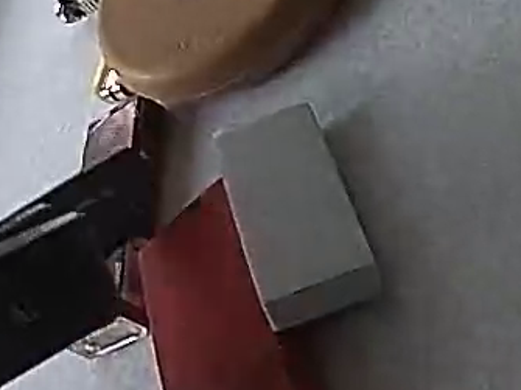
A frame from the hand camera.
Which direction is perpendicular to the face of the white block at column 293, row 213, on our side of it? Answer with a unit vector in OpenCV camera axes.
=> x=-0.24, y=-0.64, z=-0.73
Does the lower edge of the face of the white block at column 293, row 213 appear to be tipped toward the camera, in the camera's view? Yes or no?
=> yes
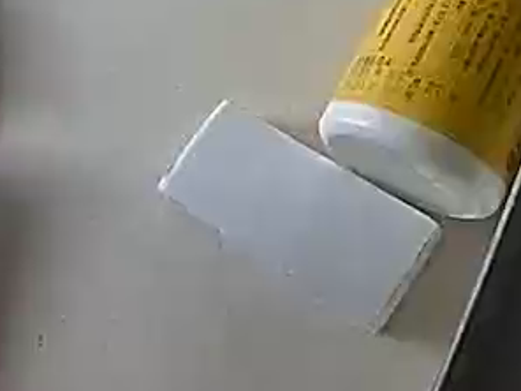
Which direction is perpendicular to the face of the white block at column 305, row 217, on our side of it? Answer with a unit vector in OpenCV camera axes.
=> x=-0.26, y=-0.24, z=-0.93
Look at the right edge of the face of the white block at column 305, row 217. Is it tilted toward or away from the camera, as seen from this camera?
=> toward
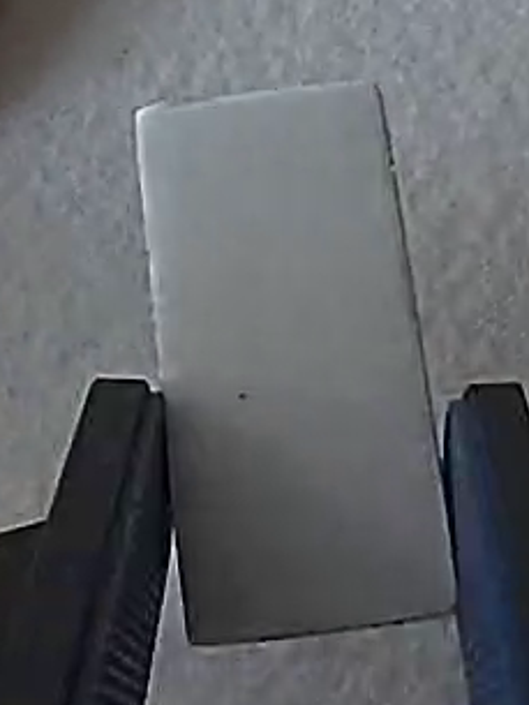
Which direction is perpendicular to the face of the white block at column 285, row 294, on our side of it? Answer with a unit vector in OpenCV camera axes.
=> x=-0.09, y=-0.21, z=-0.97
